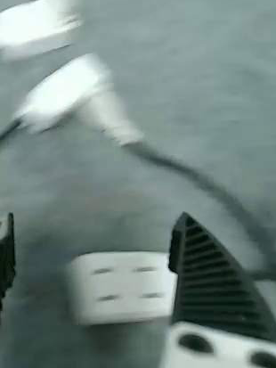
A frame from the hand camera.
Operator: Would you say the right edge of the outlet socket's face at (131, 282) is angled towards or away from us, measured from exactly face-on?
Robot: away from us
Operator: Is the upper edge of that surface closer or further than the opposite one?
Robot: further
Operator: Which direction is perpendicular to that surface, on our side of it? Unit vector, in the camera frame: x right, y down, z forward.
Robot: [0.45, -0.45, -0.77]
